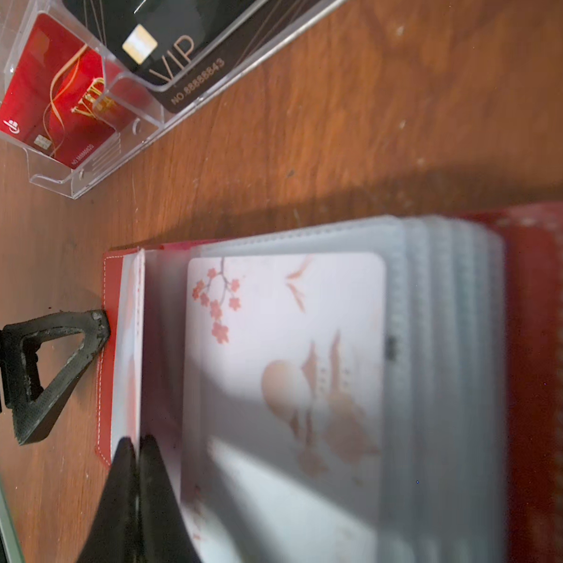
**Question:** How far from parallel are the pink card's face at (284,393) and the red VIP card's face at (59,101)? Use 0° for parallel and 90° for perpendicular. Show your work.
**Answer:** Normal (right, down, forward): [-0.54, -0.06, -0.84]
Other normal: [-0.06, 0.95, -0.31]
Result: 76°

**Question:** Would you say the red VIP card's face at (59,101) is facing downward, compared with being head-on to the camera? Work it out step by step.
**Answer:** Normal (right, down, forward): [-0.06, 0.95, -0.31]
Result: yes

